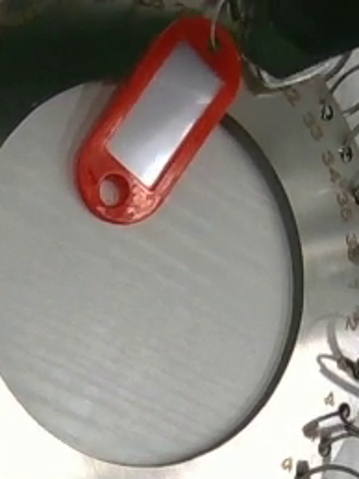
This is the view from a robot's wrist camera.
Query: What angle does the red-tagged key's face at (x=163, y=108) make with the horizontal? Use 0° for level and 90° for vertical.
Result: 3°
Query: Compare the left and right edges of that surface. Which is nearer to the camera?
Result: left
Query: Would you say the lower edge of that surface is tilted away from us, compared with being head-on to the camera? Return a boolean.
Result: false
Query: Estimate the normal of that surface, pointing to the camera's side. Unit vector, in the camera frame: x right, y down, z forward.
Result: (0.47, -0.15, -0.87)
